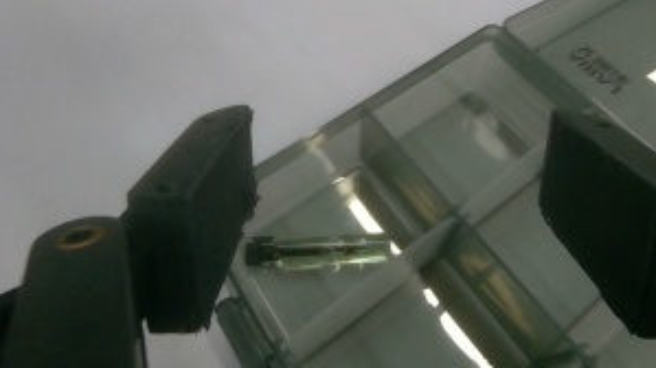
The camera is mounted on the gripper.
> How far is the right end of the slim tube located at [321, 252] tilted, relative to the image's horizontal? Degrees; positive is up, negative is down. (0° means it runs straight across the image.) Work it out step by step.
Ends: right [395, 248]; left [244, 255]
Result: 3
